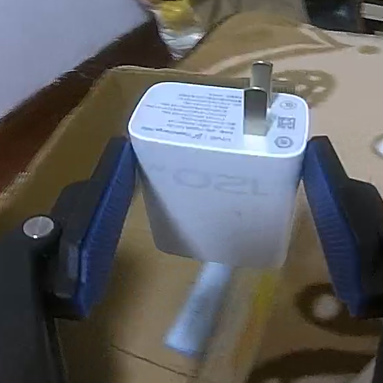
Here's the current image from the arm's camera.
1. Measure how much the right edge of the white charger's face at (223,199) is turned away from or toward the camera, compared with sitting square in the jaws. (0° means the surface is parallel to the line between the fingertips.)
toward by 11°
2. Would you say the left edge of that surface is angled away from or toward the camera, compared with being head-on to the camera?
away
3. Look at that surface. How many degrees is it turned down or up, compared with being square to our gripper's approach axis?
down by 5°
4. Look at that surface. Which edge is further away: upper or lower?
lower
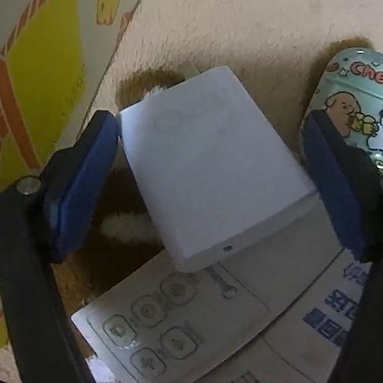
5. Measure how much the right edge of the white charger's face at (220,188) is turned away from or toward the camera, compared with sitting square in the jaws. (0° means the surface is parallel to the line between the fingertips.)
toward by 6°
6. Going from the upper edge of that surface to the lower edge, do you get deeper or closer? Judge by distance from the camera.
closer
